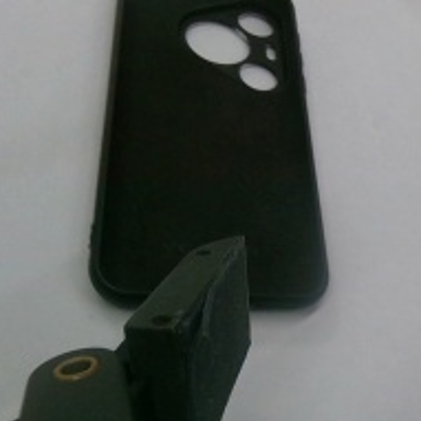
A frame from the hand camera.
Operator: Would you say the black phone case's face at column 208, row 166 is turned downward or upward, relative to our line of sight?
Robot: up
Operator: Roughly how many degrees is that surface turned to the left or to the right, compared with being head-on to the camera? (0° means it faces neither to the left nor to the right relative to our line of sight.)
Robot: 9 degrees right
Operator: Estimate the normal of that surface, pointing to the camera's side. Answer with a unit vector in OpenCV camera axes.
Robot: (0.12, -0.55, -0.82)
